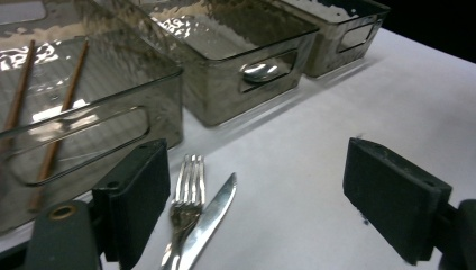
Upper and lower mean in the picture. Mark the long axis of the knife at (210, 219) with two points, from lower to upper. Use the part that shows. (179, 269) and (237, 174)
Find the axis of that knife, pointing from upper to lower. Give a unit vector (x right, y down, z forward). [-0.44, 0.60, -0.67]
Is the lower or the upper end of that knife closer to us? Lower.
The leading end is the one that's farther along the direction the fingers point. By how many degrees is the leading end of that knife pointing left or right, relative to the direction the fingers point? 28 degrees right.
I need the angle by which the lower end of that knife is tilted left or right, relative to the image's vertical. 32 degrees left.
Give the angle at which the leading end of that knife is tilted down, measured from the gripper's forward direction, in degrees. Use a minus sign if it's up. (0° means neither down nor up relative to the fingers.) -25
